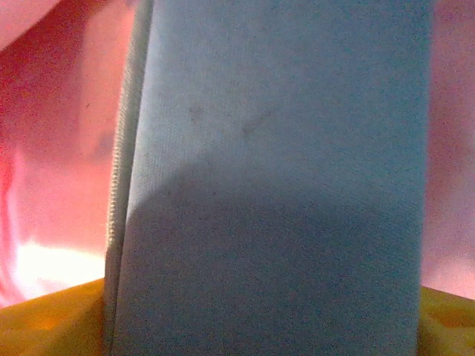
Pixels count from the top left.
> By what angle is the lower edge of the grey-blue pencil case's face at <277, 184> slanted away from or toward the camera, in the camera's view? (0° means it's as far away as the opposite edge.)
Toward by 2°.
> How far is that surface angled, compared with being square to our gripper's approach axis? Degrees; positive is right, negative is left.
-4
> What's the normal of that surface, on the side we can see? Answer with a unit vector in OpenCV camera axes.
x=-0.07, y=-0.06, z=-1.00
